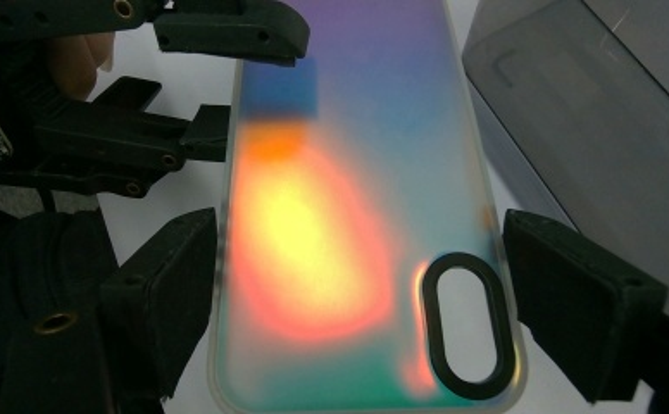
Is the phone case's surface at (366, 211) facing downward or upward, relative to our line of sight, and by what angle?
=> 21° upward
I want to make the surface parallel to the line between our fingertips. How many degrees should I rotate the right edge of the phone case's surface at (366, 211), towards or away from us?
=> turn it 3° away from us
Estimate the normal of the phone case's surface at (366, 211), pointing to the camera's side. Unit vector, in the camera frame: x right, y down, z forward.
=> x=-0.02, y=-0.36, z=-0.93
